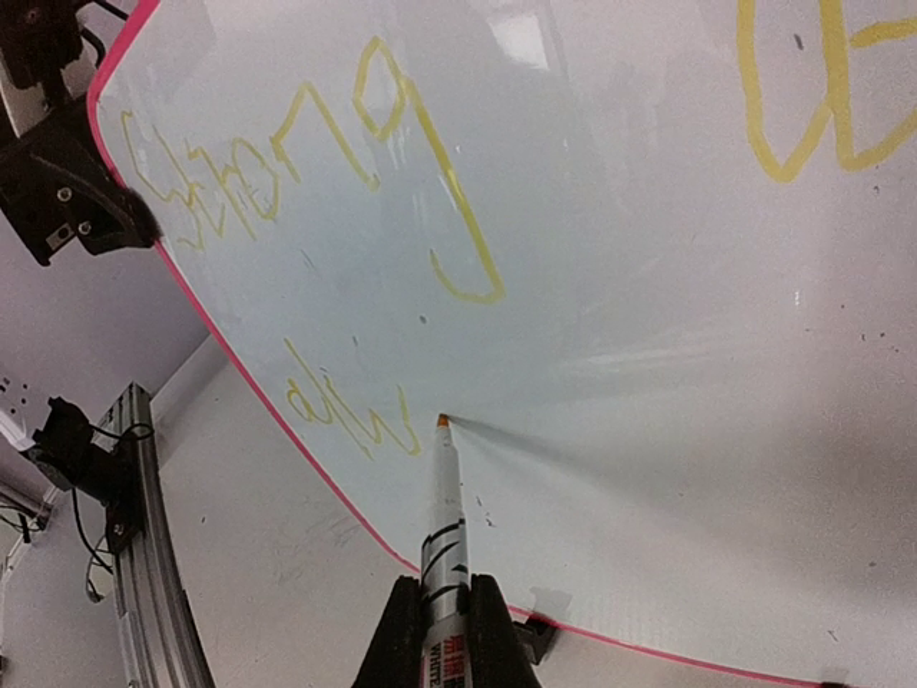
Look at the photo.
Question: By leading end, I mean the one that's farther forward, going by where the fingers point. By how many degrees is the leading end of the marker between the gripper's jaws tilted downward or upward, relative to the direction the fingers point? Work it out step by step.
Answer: Ends: upper 447,415; lower 444,687
Axis, lower to upper (right, down, forward): [-0.01, -0.41, 0.91]
Fingers: [-0.02, -0.44, 0.90]
Result: down by 2 degrees

